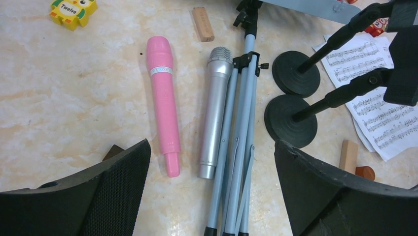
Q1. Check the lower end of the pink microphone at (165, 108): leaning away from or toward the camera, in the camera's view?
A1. Toward

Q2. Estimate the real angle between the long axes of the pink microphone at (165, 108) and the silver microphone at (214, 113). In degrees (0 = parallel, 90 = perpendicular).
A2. 17 degrees

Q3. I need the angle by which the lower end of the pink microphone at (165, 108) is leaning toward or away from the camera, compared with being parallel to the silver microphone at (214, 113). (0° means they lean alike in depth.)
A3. 0 degrees

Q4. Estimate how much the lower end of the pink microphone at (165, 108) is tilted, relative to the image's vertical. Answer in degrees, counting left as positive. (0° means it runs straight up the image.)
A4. -7

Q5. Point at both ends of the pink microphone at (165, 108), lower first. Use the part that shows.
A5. (174, 177) and (156, 36)

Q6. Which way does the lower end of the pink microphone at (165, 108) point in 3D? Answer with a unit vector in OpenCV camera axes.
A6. [0.16, 0.97, -0.20]

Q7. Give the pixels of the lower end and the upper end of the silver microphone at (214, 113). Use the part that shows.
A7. (206, 178) and (223, 46)

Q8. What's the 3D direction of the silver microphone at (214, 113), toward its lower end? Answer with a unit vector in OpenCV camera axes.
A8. [-0.13, 0.96, -0.26]

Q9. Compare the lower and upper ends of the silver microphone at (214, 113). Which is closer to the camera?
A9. Lower

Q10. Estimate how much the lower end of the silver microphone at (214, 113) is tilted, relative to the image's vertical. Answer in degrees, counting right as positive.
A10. -7

